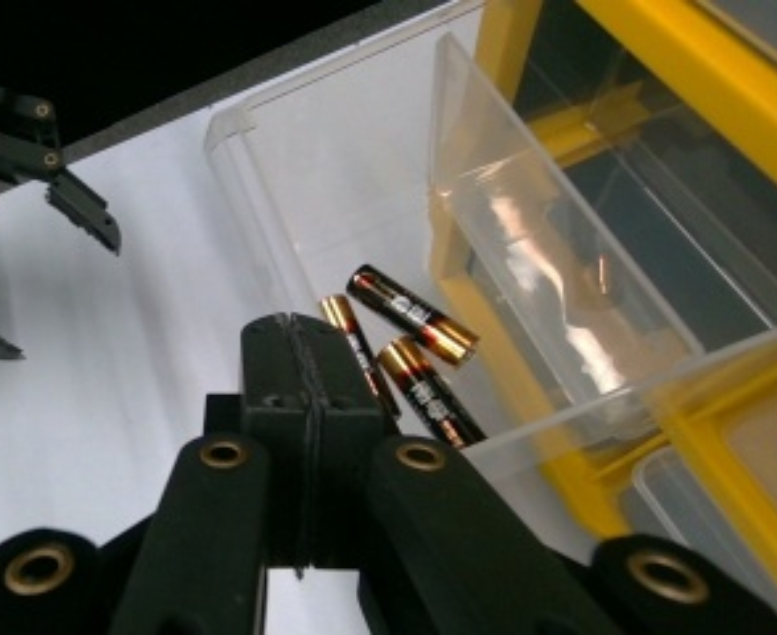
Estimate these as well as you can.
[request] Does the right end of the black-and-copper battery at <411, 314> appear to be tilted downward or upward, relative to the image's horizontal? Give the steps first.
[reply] Ends: right <471, 355>; left <354, 275>
Result: down
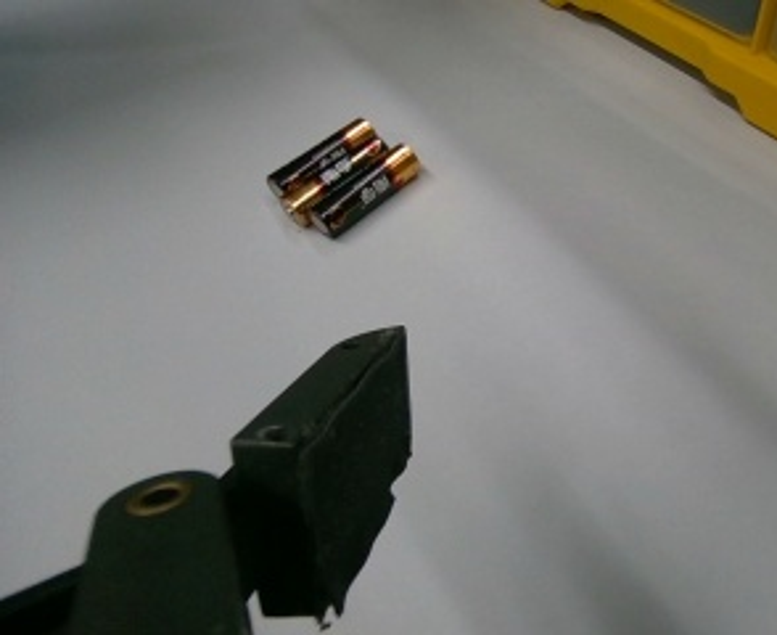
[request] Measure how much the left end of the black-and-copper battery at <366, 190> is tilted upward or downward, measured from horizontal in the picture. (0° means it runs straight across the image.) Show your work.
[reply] Ends: left <316, 226>; right <415, 155>
Result: 36° down
